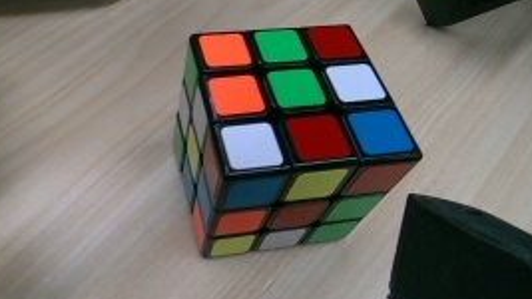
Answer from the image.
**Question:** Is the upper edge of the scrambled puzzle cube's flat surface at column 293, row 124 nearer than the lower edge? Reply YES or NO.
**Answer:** NO

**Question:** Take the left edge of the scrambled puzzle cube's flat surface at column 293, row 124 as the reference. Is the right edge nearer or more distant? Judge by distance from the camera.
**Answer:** More distant

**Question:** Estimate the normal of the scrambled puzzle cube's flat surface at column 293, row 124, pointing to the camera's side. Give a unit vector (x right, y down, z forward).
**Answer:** (0.24, -0.57, -0.79)

